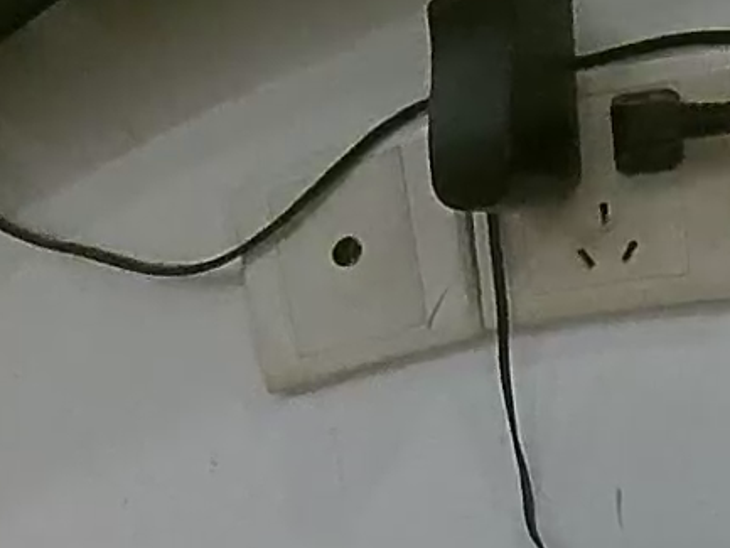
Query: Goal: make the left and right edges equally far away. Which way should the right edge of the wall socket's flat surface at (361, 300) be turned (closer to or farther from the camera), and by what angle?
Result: turn it farther from the camera by 29 degrees
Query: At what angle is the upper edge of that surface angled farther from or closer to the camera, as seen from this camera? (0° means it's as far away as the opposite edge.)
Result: closer to the camera by 10 degrees
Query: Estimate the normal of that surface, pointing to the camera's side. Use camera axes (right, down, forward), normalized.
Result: x=-0.48, y=0.12, z=-0.87
